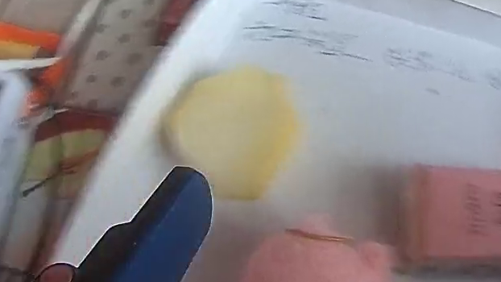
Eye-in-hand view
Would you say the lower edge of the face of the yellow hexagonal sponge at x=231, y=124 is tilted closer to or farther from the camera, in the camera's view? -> Closer to the camera
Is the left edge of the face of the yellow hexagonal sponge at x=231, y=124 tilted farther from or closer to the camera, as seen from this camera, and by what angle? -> Farther from the camera by 4°
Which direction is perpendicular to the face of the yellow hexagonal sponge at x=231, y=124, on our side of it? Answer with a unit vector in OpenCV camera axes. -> [-0.04, -0.42, -0.91]
